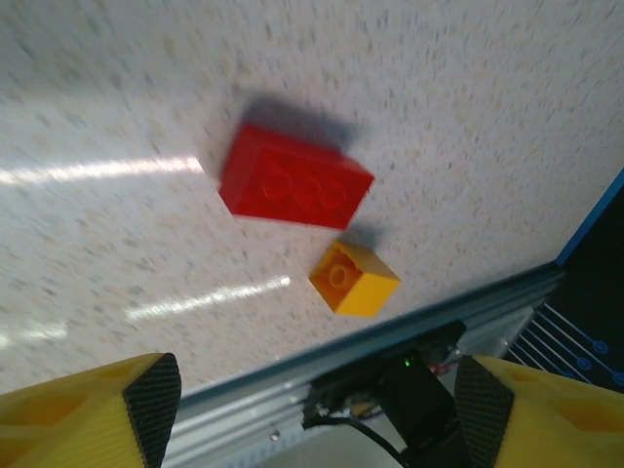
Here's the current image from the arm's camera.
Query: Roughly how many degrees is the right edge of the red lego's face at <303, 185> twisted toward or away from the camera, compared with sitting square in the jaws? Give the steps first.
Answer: Normal (right, down, forward): [0.48, 0.57, -0.67]
Line between the fingertips: [1.00, 0.00, -0.02]
Result: away by 30°
